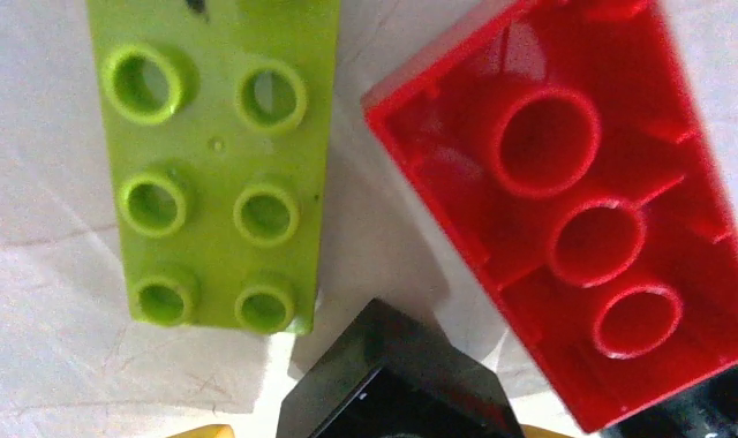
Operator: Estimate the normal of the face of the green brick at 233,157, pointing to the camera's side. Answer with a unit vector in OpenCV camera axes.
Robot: (0.11, 0.34, -0.93)
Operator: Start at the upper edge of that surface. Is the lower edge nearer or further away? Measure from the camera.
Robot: further away
